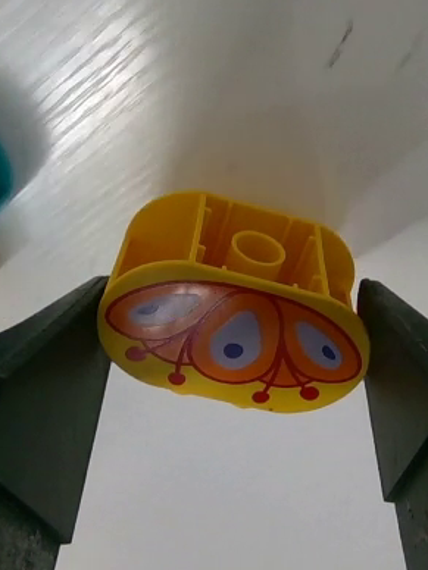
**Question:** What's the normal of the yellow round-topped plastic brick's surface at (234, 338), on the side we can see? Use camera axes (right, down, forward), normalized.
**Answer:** [-0.08, 0.57, -0.82]

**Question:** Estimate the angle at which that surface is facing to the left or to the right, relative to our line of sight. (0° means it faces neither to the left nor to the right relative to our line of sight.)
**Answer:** 3° left

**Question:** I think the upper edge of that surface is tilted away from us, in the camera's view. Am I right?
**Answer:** no

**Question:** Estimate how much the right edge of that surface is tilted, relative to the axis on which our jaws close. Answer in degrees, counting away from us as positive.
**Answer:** 0

